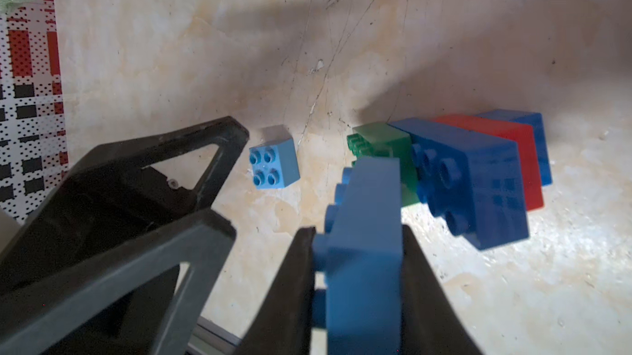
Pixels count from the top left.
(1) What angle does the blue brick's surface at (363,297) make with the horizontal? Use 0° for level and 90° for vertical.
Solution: 24 deg
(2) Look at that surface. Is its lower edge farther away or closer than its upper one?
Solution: farther away
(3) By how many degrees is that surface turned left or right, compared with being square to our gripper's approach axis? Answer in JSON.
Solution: {"direction": "left", "degrees": 7}
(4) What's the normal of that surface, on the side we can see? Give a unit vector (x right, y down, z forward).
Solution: [-0.21, 0.22, -0.95]
